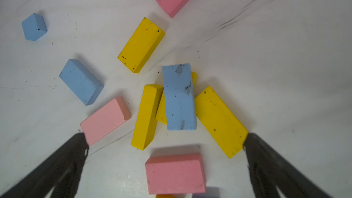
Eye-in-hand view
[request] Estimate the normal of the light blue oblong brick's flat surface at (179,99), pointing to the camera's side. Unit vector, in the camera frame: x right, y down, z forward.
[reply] x=-0.21, y=0.11, z=-0.97
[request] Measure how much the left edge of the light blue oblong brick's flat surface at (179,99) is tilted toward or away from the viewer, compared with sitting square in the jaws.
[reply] away by 16°
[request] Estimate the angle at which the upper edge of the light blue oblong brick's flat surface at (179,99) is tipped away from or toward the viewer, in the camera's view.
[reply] toward by 6°
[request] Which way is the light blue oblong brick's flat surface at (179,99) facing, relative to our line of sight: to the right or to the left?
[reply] left
